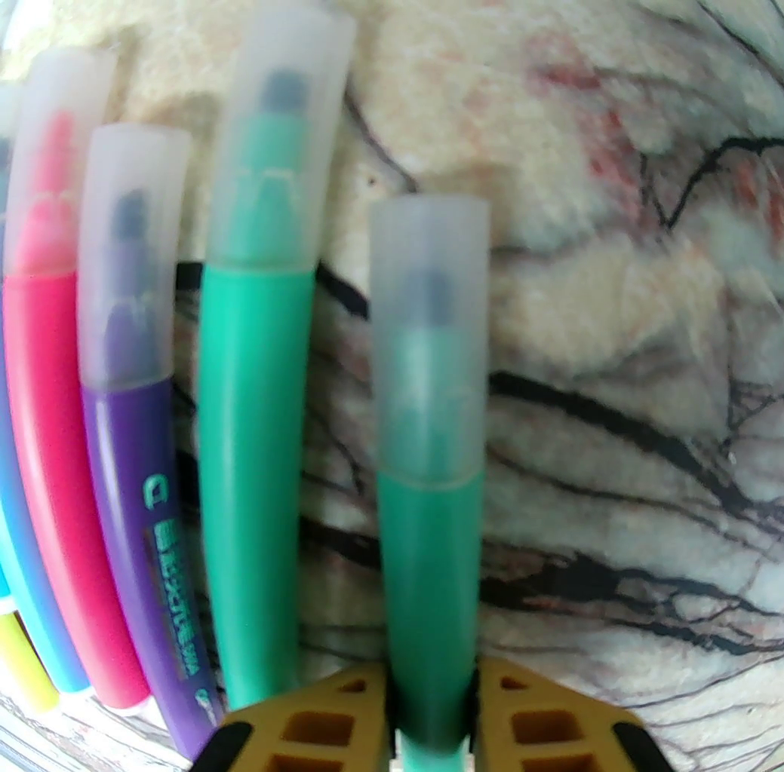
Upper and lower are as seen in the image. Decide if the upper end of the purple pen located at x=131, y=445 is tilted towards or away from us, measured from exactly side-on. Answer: Towards
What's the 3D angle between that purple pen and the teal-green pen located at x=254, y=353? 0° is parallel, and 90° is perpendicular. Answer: 4 deg
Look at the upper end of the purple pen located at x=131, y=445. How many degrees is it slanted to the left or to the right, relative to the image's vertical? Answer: 7 deg left
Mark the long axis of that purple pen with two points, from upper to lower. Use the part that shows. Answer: x=139, y=123 and x=212, y=755
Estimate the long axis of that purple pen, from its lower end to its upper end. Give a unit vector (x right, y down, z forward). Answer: (0.06, -0.97, -0.24)
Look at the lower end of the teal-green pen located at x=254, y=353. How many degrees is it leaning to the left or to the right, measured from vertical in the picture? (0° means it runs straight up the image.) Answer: 4 deg left
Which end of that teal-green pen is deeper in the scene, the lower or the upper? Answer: Lower
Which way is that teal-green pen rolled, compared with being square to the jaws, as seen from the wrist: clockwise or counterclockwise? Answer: CW
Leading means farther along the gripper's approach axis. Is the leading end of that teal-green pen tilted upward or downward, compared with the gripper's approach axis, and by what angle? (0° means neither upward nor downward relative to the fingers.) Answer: 74 deg up
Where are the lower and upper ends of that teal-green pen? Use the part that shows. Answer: x=262, y=709 and x=315, y=5
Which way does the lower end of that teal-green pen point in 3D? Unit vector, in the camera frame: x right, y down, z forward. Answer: (-0.12, 0.97, 0.20)
